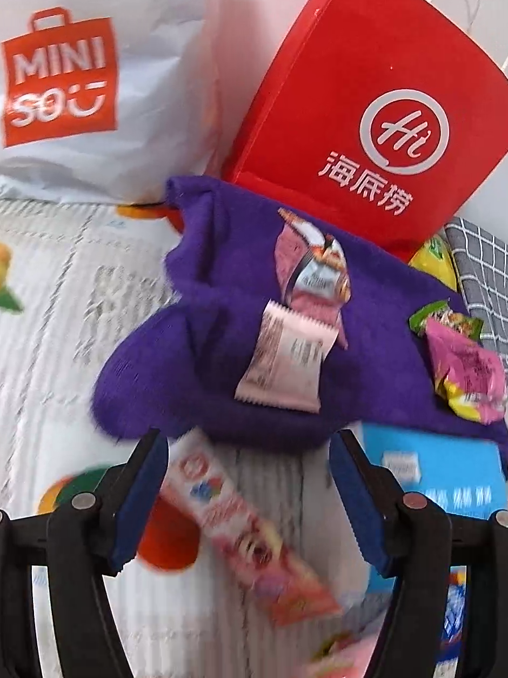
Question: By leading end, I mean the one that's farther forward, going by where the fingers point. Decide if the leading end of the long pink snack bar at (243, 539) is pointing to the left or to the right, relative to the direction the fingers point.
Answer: left

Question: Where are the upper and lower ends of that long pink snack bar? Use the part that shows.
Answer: (170, 444) and (324, 626)

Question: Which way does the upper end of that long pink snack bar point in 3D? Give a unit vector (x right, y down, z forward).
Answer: x=-0.63, y=-0.68, z=0.38

